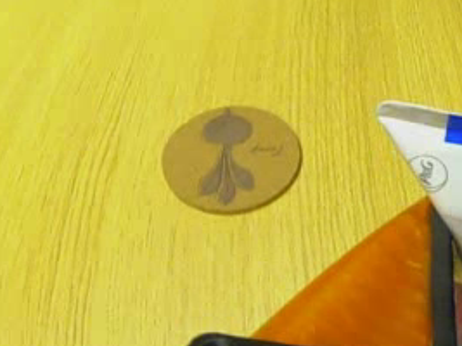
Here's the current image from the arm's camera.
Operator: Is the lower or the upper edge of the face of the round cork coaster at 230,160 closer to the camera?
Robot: The lower edge.
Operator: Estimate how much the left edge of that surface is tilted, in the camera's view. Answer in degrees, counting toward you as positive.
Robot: -14
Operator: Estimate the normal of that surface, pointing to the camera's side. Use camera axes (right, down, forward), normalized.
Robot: (-0.21, -0.55, -0.81)
